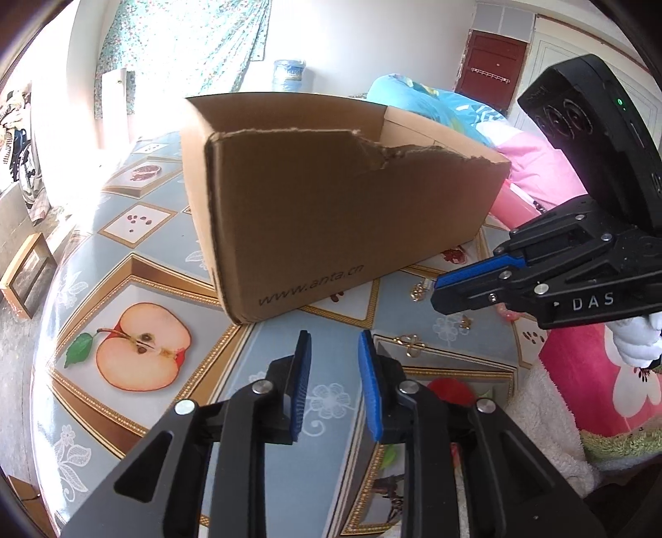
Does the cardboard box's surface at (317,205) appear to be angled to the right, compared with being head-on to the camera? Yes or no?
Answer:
yes
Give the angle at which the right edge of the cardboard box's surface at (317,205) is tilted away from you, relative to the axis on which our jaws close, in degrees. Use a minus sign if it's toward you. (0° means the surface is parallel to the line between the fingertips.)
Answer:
32
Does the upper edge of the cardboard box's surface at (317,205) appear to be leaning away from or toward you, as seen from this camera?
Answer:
toward me
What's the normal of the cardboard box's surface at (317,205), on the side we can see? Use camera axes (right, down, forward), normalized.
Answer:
(0.53, 0.66, -0.53)
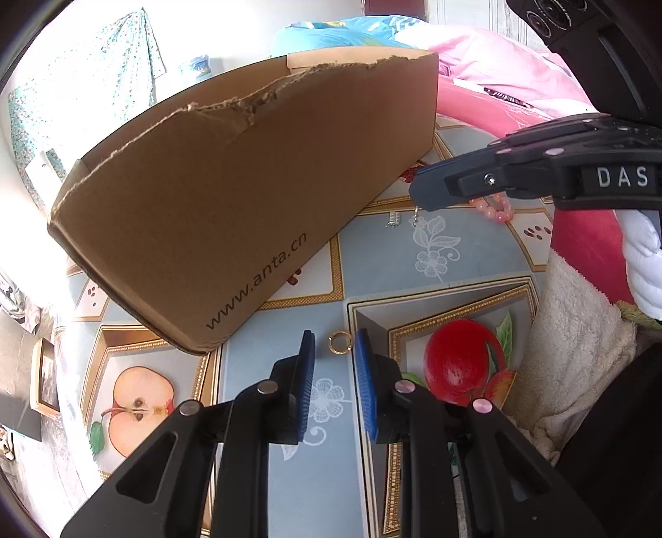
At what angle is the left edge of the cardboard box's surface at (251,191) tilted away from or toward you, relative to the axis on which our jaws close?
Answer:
50° toward me
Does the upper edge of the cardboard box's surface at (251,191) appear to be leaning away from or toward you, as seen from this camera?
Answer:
toward me
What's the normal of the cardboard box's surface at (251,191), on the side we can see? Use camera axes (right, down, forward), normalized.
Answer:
(0.77, 0.47, -0.43)
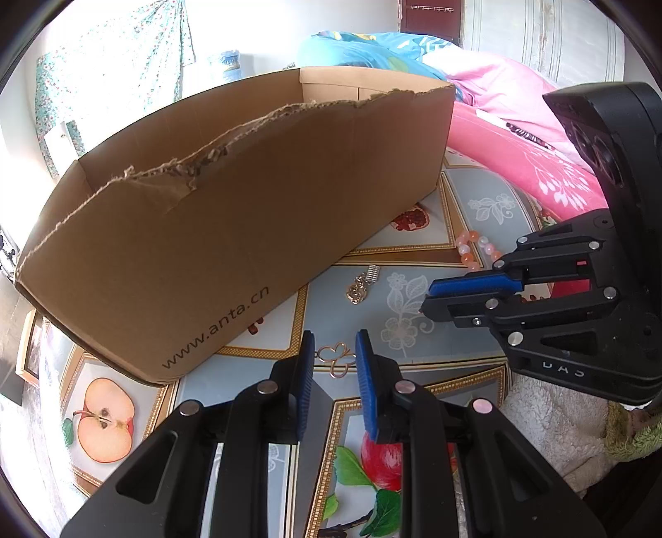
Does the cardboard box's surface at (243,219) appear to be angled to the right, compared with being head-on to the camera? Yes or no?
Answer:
yes
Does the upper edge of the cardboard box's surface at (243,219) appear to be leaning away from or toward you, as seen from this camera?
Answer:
toward me
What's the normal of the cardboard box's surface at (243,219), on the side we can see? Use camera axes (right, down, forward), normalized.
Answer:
(0.69, 0.56, -0.46)
